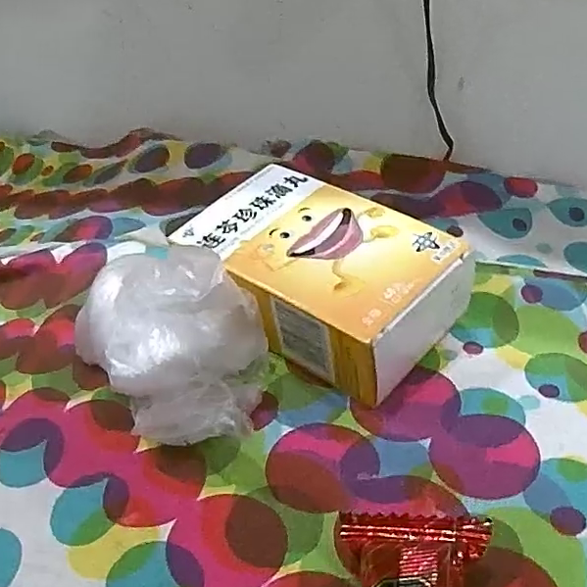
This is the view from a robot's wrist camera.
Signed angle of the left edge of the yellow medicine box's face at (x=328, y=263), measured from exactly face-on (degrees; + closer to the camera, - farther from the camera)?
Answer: -7
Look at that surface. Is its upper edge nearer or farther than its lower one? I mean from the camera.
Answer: farther
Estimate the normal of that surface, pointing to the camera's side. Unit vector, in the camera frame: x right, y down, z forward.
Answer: [-0.13, -0.71, -0.69]
